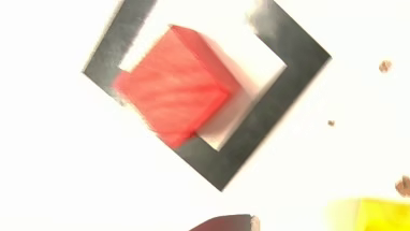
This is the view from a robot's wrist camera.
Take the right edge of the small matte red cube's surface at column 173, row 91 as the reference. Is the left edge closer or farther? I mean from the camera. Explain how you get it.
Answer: Normal (right, down, forward): [-0.26, 0.08, -0.96]
Result: farther
